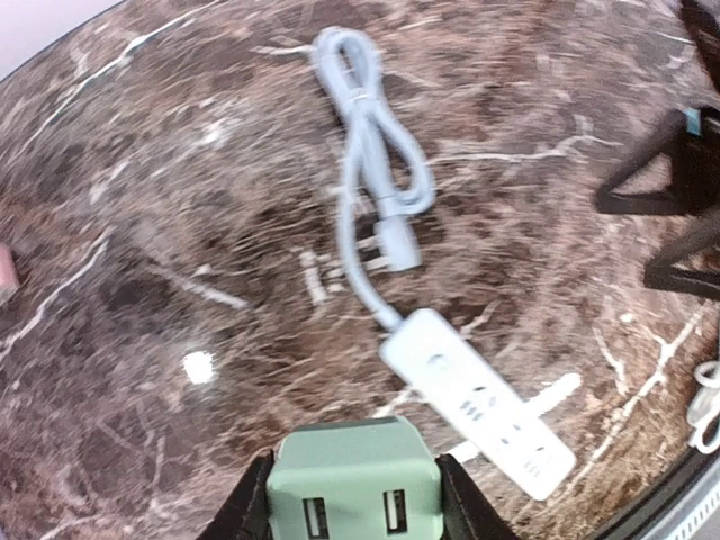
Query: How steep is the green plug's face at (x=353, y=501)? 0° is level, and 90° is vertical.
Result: 2°.
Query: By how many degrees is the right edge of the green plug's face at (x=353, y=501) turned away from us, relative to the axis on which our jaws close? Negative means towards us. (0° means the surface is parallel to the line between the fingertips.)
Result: 2
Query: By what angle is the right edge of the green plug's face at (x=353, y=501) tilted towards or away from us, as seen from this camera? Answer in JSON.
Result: {"direction": "away", "degrees": 1}
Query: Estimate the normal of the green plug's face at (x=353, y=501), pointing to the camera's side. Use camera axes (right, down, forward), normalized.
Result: x=0.04, y=-0.13, z=-0.99
